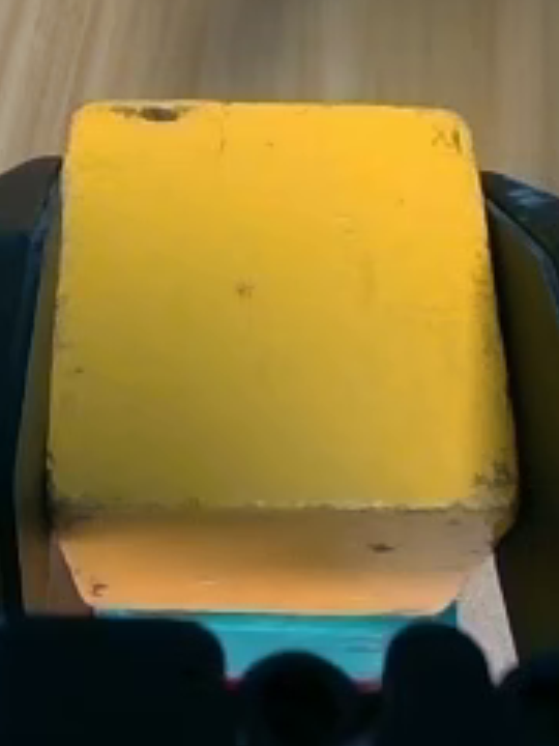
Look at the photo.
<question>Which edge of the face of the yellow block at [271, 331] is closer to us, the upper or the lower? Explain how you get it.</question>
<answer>Normal (right, down, forward): (0.07, -0.34, -0.94)
Result: lower</answer>
